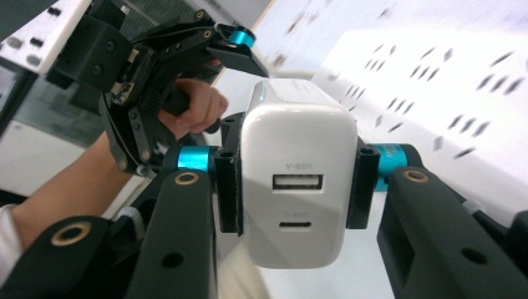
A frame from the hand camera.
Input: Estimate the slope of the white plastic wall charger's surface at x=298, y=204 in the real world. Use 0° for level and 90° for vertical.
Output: 68°
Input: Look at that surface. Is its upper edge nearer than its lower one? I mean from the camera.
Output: yes
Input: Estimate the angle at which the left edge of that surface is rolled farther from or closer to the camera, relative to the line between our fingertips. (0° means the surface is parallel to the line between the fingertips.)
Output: farther by 1°
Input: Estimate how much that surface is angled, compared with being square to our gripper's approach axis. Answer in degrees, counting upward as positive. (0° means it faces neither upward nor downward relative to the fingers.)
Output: -2
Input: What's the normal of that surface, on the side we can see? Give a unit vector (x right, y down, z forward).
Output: x=-0.01, y=0.35, z=-0.94
